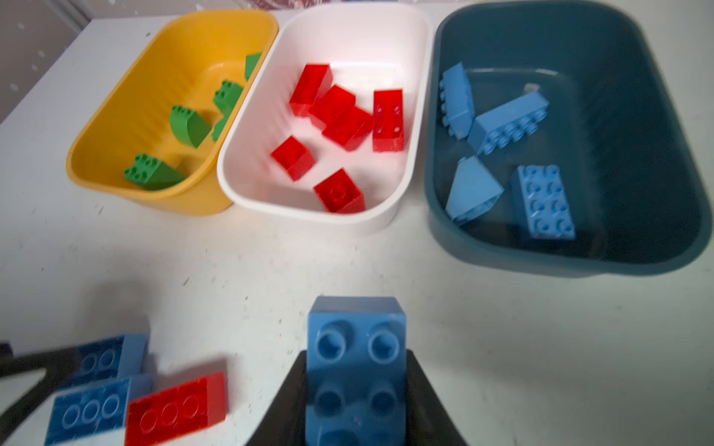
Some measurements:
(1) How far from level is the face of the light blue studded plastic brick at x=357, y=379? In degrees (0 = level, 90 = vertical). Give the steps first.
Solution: Normal (right, down, forward): x=-0.01, y=-0.08, z=-1.00
Up: x=-0.14, y=-0.39, z=-0.91
Result: 20°.
